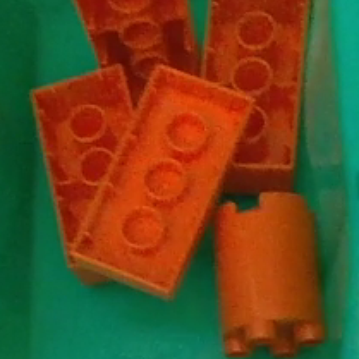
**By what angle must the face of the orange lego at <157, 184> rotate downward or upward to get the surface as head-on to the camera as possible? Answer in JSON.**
{"turn": "down", "degrees": 25}

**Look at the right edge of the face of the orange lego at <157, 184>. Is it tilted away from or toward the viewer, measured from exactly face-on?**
Toward.

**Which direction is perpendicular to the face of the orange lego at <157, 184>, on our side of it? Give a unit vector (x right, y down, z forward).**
(-0.11, -0.43, -0.90)

